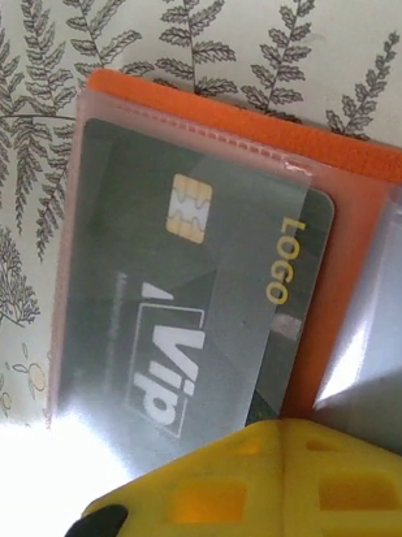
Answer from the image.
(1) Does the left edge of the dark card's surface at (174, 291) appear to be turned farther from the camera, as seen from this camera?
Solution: Yes
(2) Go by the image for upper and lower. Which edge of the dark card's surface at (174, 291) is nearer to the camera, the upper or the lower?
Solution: The upper edge
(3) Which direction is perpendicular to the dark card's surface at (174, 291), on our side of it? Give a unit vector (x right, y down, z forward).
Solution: x=-0.64, y=0.16, z=-0.75
